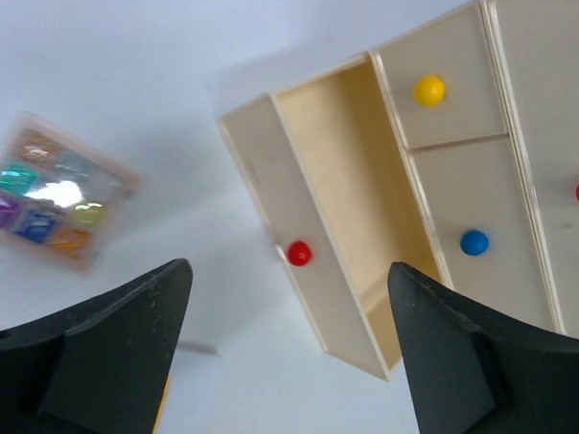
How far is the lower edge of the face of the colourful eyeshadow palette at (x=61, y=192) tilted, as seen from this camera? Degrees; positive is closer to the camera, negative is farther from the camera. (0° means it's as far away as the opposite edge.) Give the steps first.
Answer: Normal (right, down, forward): [0.57, -0.01, -0.82]
Result: 4
